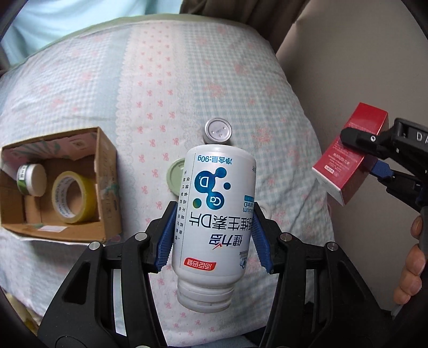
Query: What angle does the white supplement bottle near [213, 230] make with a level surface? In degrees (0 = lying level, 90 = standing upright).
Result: 2 deg.
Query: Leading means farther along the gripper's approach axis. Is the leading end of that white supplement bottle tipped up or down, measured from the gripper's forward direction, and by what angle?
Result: 62 deg up.
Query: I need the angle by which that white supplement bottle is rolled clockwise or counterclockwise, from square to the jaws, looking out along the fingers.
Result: 6 deg clockwise.
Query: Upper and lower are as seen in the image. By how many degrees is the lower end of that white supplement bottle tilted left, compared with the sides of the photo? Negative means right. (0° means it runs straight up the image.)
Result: 6
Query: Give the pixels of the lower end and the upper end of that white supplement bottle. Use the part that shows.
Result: [203, 312] and [221, 144]
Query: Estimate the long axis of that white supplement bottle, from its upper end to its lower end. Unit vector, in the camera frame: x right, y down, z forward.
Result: x=-0.10, y=0.98, z=-0.15
